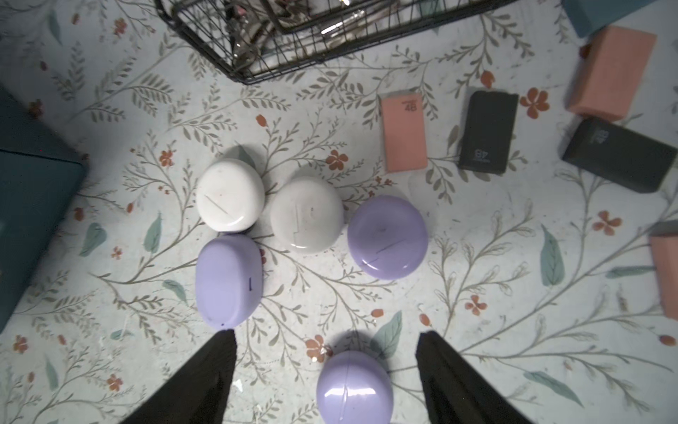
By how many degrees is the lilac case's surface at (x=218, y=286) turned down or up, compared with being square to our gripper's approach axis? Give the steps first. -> Normal (right, down, forward): [-0.09, -0.03, -1.00]
Fingers: [-0.03, -0.46, 0.89]
Result: 29° up
